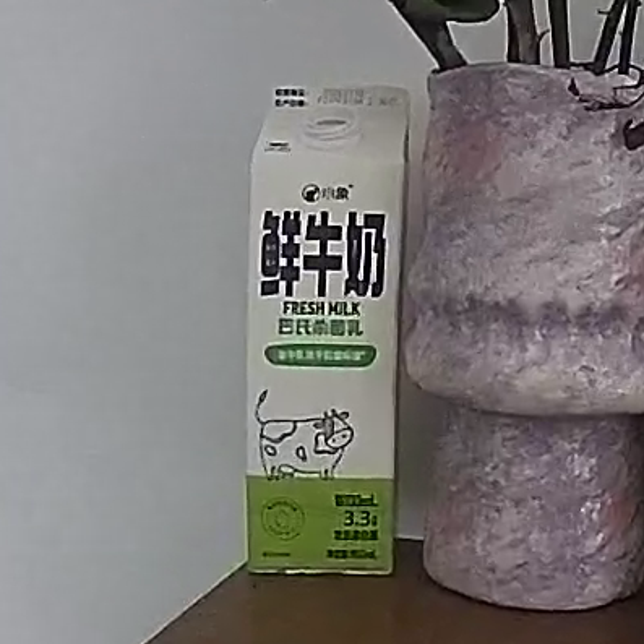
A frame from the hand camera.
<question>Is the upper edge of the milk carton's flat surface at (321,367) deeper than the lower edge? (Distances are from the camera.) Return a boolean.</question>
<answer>false</answer>
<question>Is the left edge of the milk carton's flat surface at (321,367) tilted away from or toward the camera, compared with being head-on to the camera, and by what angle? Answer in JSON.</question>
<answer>{"direction": "away", "degrees": 6}</answer>
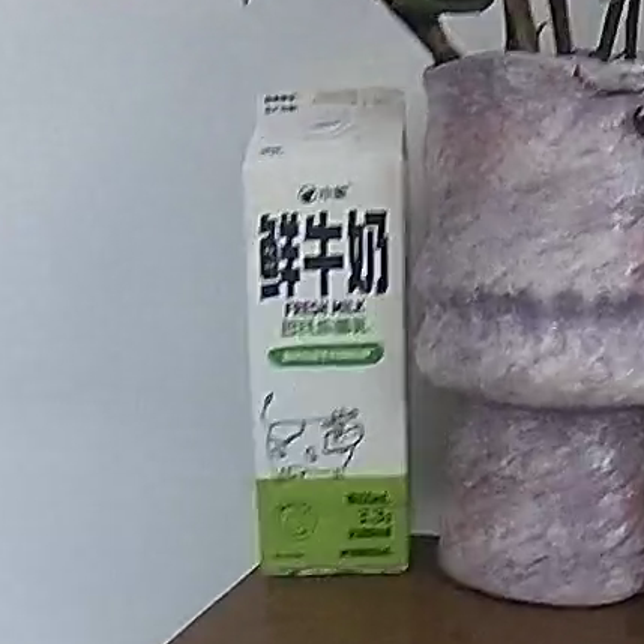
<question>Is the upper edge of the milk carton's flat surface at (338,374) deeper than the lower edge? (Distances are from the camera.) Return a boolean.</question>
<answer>false</answer>
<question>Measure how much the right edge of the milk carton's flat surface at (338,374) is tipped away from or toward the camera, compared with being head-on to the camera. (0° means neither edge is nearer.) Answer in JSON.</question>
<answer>{"direction": "toward", "degrees": 5}</answer>
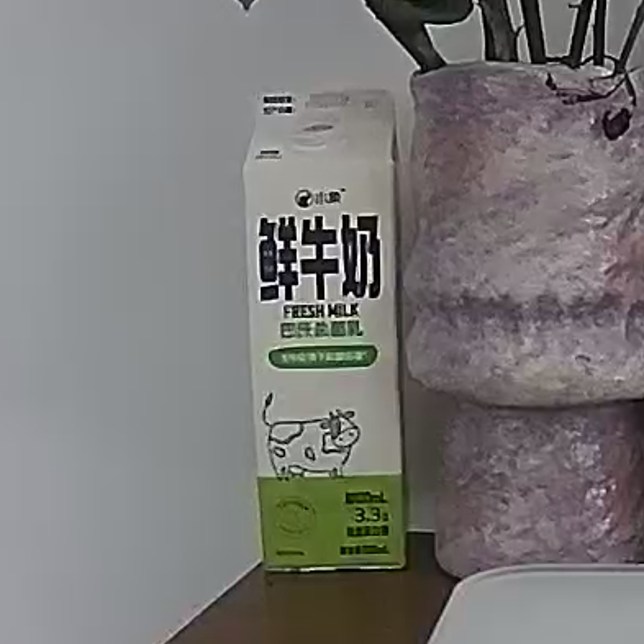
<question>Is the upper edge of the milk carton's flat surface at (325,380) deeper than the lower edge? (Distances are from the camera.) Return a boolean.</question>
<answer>false</answer>
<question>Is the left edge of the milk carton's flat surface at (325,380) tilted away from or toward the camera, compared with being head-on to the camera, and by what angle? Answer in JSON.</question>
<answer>{"direction": "away", "degrees": 7}</answer>
